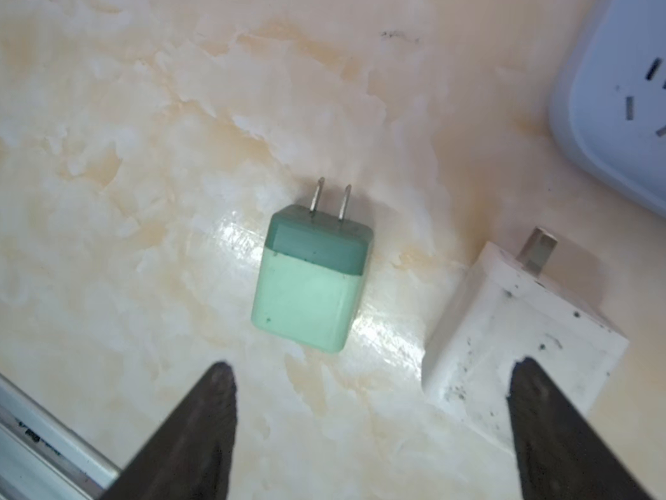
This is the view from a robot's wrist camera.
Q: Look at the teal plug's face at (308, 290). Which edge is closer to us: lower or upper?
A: The upper edge
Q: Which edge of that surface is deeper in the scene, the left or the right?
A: The left edge
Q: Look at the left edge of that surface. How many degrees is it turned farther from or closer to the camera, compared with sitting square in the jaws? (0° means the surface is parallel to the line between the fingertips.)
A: 8 deg farther from the camera
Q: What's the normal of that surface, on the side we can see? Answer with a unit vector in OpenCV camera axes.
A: x=-0.21, y=0.28, z=-0.94
